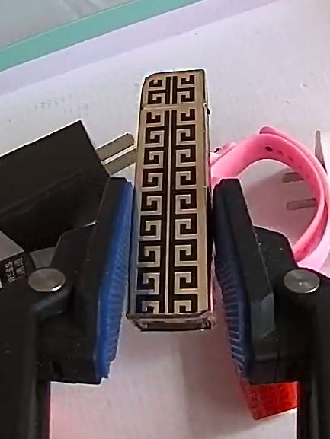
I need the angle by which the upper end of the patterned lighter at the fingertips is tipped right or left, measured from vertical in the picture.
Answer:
0 deg.
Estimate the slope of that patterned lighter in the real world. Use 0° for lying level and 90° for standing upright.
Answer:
7 deg.
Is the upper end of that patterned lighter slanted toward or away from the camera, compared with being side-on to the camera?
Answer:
Away from the camera.
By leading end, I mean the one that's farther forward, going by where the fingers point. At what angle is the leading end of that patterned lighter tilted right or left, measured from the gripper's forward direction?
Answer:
0 deg.
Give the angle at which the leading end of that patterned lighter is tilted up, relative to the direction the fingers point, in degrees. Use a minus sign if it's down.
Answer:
28
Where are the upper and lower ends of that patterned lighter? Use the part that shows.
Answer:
(170,70) and (172,330)
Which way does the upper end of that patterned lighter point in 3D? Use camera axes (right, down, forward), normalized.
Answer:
(0.00, -0.88, 0.48)
